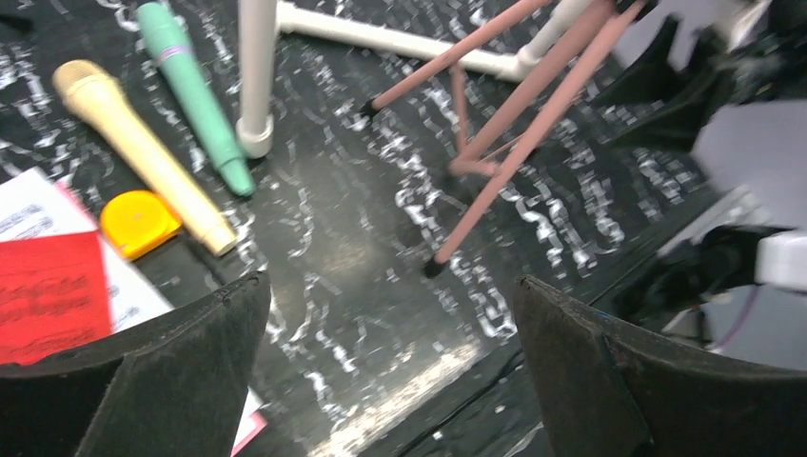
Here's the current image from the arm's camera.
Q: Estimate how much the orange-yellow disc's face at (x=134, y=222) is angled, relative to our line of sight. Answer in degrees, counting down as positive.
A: -17
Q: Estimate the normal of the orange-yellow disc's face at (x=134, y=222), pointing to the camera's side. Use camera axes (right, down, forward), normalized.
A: (0.32, -0.27, -0.91)
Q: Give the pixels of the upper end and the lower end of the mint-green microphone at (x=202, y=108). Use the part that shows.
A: (x=146, y=3) and (x=247, y=196)
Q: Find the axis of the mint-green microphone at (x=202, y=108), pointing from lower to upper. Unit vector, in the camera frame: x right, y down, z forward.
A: (-0.49, -0.87, 0.08)
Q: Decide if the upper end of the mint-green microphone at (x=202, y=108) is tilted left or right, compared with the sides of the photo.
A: left
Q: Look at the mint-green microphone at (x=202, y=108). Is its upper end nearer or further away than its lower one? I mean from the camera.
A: further away
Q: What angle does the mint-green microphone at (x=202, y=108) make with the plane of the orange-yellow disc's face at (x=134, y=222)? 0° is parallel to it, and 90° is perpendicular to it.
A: 0 degrees
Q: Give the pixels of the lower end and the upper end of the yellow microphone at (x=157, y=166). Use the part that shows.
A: (x=231, y=248) and (x=65, y=63)
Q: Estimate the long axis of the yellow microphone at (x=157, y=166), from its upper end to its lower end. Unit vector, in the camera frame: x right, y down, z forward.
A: (0.67, 0.75, 0.02)
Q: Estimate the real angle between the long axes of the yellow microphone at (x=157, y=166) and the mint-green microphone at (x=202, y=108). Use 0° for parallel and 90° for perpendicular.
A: 14 degrees
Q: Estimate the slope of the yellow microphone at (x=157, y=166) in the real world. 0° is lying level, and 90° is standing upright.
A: 3 degrees
